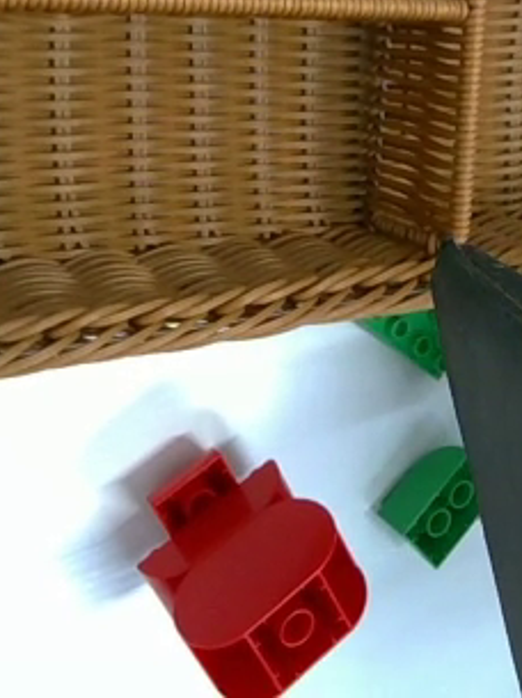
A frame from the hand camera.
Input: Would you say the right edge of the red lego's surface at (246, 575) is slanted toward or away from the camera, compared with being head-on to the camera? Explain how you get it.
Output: Normal (right, down, forward): (-0.40, -0.74, -0.53)
Result: toward
